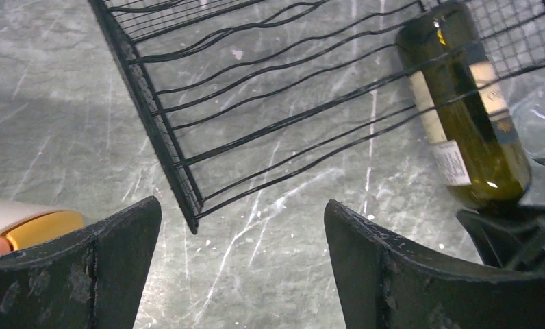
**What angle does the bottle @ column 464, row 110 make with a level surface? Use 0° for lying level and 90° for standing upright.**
6°.

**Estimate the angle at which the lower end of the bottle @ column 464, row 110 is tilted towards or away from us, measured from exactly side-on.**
Towards by 2°.

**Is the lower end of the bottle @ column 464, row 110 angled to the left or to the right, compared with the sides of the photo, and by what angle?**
Right by 19°.

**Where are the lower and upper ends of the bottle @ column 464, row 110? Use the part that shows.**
column 499, row 213 and column 430, row 9

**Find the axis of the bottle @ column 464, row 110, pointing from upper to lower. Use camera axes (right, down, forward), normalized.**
x=0.28, y=0.96, z=-0.05

